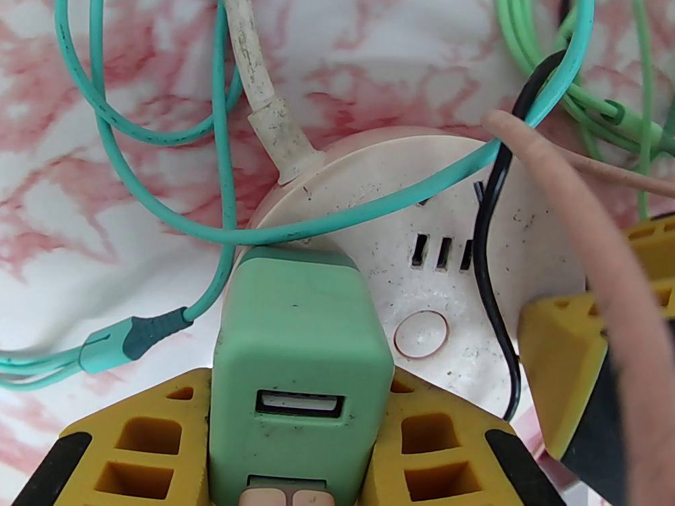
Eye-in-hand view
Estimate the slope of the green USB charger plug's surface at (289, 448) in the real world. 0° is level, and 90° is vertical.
2 deg
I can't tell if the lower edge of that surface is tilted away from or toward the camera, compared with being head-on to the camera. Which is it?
away from the camera
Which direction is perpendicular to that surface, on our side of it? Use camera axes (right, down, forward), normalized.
[0.10, 0.28, -0.95]
